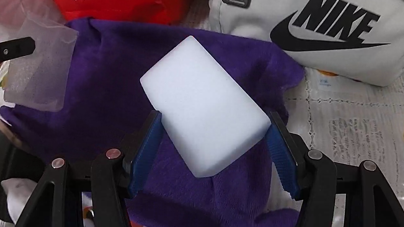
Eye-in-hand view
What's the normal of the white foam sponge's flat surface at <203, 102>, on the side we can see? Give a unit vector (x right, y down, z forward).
x=-0.35, y=-0.28, z=-0.89
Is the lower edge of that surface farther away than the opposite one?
no
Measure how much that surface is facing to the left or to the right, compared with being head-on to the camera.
21 degrees left
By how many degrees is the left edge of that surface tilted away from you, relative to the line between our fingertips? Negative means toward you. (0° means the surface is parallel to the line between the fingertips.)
18
